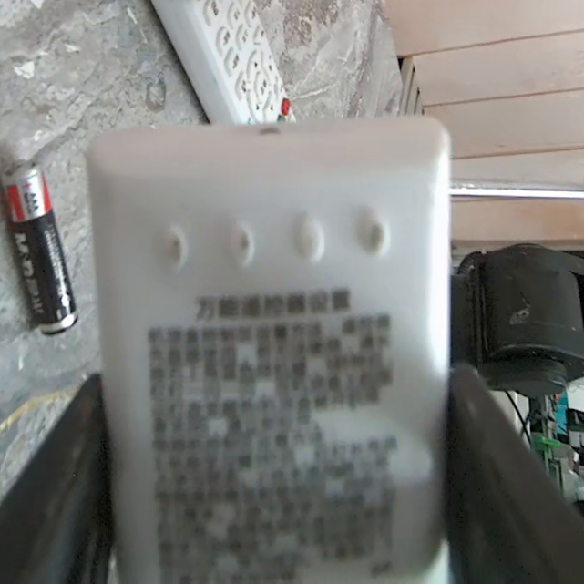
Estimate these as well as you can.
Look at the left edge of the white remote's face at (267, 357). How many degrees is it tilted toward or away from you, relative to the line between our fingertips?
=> 2° toward me.
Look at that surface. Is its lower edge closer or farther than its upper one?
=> Farther.
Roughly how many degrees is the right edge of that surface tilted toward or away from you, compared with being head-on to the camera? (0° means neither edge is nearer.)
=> 2° away from me.
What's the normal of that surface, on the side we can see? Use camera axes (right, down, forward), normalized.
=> (0.07, 0.37, -0.92)
